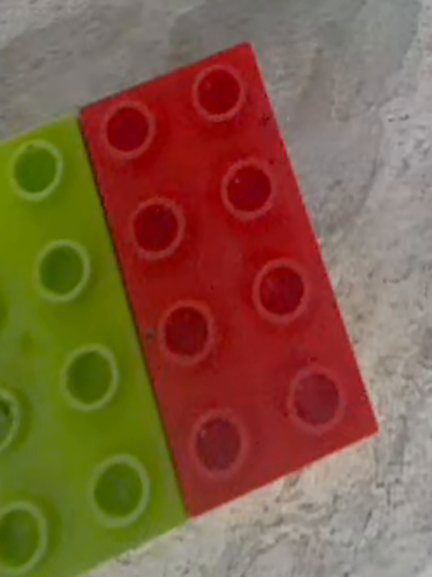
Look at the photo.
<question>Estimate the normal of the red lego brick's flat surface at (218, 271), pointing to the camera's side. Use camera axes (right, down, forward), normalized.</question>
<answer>[-0.07, -0.09, -0.99]</answer>
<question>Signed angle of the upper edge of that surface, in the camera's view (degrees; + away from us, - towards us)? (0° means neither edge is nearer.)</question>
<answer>6</answer>
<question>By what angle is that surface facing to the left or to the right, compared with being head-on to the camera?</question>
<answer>4° left.</answer>
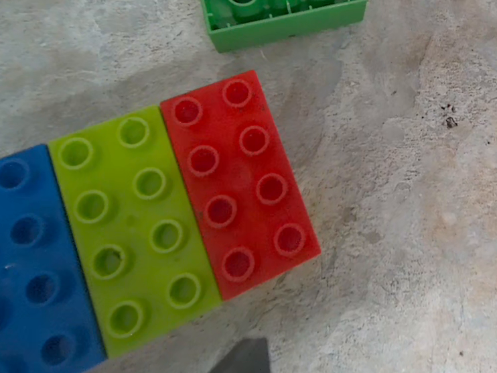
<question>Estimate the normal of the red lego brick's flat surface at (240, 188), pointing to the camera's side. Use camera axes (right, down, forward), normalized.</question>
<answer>[-0.11, -0.12, -0.99]</answer>
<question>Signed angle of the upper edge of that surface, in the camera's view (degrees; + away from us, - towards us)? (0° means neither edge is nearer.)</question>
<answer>7</answer>
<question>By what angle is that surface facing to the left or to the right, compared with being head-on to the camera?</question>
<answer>7° left.</answer>
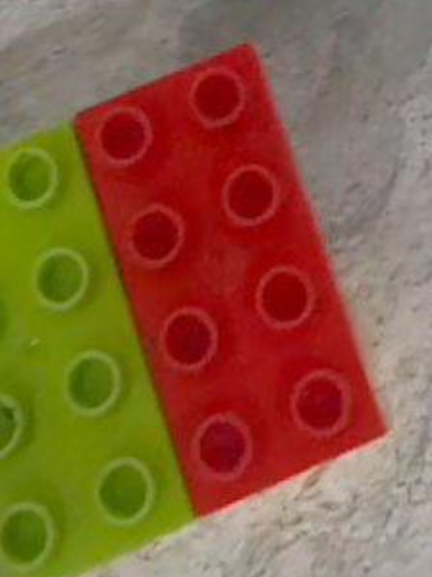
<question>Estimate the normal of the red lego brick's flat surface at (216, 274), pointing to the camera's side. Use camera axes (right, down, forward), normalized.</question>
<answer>[-0.16, -0.06, -0.98]</answer>
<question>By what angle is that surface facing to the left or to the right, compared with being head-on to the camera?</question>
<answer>9° left.</answer>
